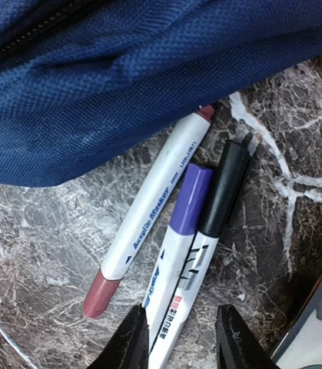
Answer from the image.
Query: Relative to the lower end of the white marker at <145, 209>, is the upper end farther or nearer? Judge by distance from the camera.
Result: nearer
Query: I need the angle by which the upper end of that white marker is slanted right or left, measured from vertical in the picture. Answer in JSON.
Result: {"direction": "right", "degrees": 29}
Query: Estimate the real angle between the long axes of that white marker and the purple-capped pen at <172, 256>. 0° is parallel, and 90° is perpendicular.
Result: 13°
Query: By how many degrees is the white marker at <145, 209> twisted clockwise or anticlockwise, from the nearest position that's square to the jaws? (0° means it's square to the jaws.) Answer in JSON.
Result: {"direction": "clockwise", "degrees": 31}
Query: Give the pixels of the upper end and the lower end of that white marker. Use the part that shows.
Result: <206, 103> and <87, 316>
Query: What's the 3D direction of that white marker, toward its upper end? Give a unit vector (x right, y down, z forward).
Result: [0.48, -0.86, -0.17]
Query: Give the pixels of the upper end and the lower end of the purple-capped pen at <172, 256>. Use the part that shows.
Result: <202, 166> and <142, 346>
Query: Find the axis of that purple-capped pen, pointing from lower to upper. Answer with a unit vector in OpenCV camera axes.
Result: [0.28, -0.94, -0.17]
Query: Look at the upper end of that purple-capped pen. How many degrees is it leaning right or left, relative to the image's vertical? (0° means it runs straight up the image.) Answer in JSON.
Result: {"direction": "right", "degrees": 18}
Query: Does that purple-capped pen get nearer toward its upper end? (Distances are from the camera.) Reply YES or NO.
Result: YES
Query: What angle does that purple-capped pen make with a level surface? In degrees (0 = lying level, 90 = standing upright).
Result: 0°
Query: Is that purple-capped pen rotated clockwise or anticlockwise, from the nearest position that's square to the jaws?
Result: clockwise
